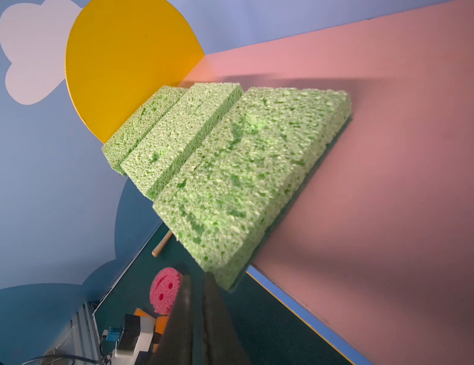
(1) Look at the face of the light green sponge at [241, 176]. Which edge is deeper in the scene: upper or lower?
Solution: The upper edge
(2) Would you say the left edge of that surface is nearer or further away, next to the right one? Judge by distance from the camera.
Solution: Further away
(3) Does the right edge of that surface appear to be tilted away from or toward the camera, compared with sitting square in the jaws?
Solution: Toward the camera
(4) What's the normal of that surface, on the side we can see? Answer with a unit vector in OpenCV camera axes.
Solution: [-0.37, -0.55, -0.75]
